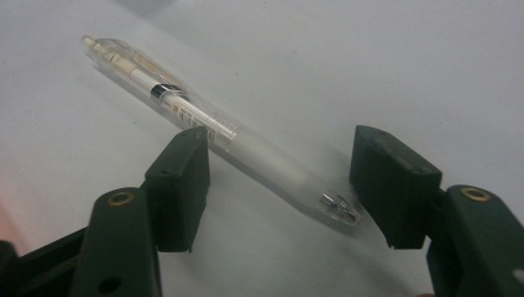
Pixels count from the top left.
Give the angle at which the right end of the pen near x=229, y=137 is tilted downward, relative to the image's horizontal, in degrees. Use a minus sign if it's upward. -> 36
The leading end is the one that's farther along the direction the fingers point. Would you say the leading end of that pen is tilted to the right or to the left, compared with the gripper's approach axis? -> Left.
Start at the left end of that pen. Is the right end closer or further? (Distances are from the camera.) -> Closer.
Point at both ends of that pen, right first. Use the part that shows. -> x=355, y=227 and x=86, y=34
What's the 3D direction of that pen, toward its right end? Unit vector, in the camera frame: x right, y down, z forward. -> [0.79, 0.56, -0.23]
